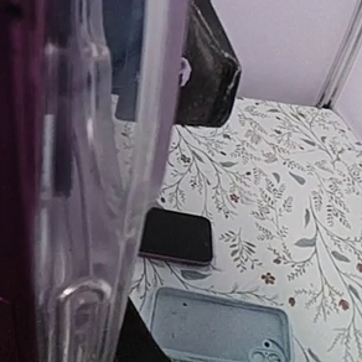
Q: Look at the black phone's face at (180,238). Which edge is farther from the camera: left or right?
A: right
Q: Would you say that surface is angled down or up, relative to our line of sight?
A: up
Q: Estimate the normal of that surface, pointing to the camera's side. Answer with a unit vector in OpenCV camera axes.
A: [0.30, -0.71, -0.64]
